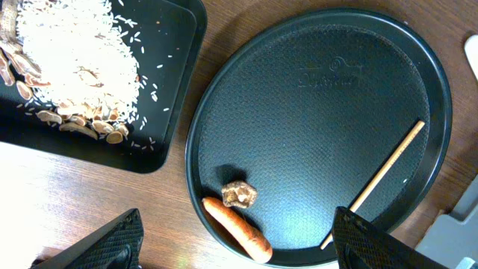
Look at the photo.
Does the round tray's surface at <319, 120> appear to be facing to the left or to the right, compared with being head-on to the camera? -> right
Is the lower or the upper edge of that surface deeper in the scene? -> lower
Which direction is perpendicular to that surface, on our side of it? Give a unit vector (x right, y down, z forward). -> x=0.15, y=0.32, z=-0.94
